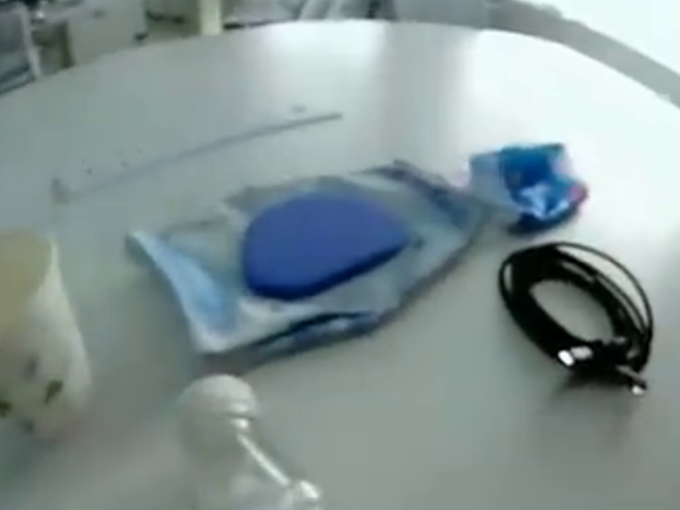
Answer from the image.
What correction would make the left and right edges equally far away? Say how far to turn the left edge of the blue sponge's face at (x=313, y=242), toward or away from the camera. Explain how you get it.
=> Normal (right, down, forward): x=0.14, y=-0.73, z=-0.66
Result: turn it 8 degrees away from the camera
